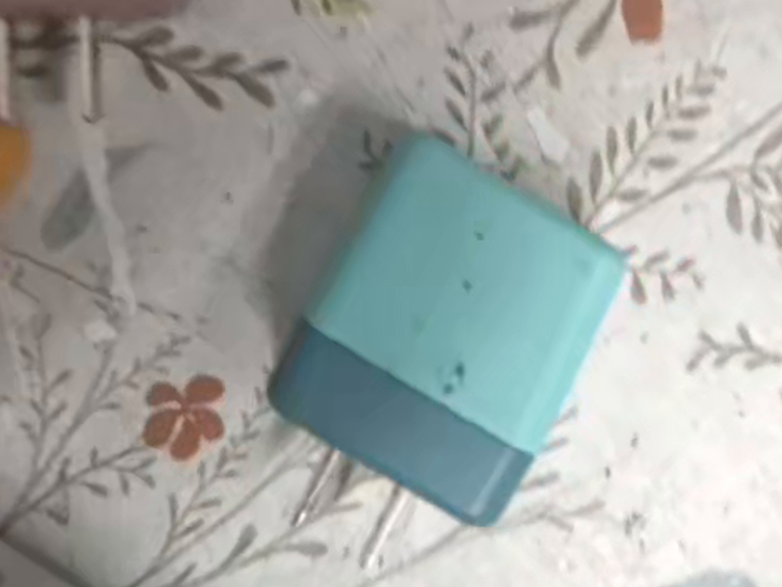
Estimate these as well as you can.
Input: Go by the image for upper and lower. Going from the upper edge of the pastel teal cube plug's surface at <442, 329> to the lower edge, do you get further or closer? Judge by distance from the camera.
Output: further
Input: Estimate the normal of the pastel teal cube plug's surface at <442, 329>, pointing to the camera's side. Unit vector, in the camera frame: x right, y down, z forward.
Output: [0.00, 0.15, -0.99]
